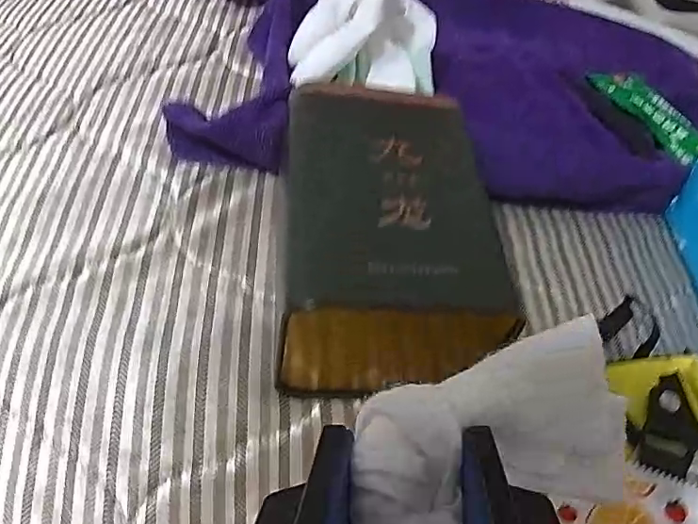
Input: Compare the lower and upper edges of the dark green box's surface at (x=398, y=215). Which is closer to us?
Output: lower
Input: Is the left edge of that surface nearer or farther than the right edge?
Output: nearer
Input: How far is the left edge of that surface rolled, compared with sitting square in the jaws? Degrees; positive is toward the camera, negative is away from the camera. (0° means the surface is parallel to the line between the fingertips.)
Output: 12
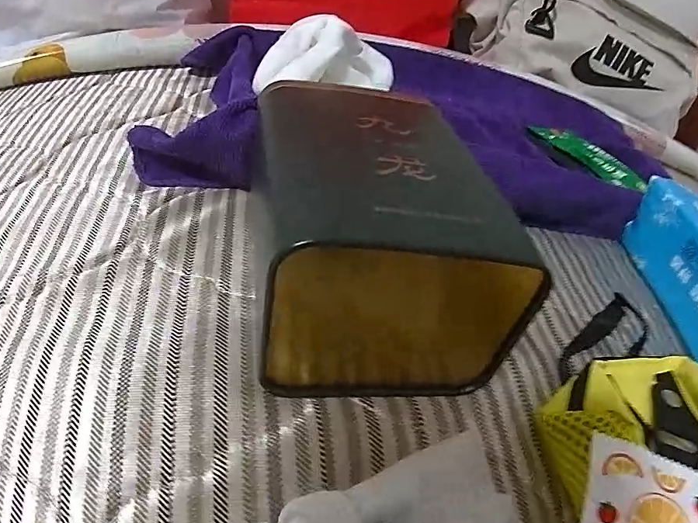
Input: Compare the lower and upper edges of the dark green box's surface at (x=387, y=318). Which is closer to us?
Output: upper
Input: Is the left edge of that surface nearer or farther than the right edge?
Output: nearer
